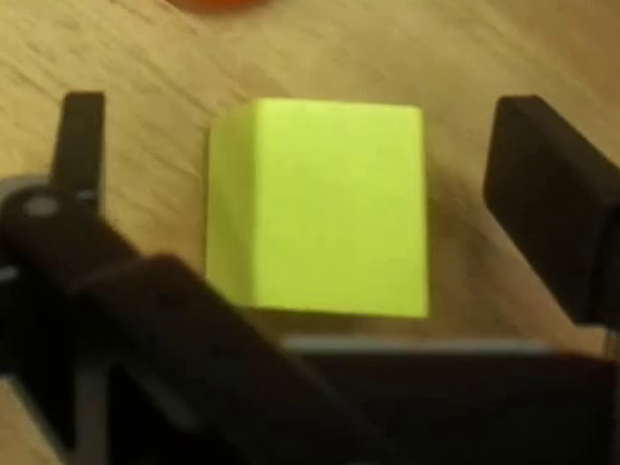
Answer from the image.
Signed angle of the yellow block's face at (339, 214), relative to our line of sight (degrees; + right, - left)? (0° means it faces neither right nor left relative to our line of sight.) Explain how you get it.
Normal (right, down, forward): x=0.20, y=-0.06, z=-0.98
Result: 13
